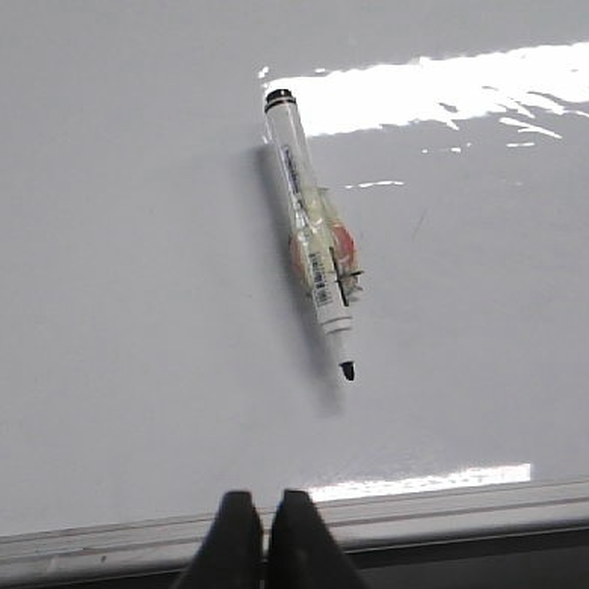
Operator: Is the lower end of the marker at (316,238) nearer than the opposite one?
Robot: Yes
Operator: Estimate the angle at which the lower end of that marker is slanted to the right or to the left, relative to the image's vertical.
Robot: To the right by 15 degrees
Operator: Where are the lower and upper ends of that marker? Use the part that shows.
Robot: (353,379) and (278,89)
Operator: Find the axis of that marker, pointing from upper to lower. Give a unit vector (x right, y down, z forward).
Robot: [0.24, 0.95, -0.19]
